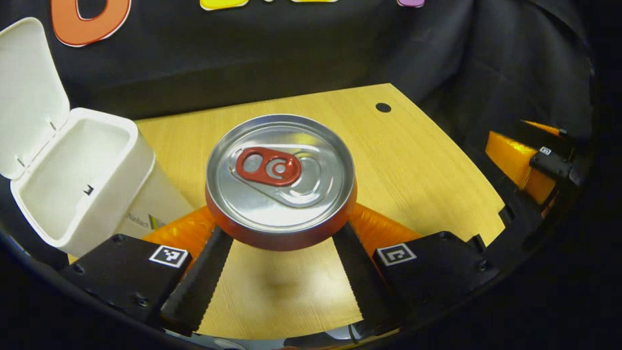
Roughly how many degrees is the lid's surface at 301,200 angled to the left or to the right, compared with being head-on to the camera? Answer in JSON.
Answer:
{"direction": "right", "degrees": 2}
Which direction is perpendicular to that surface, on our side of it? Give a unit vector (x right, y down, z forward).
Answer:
x=0.07, y=-0.21, z=-0.97
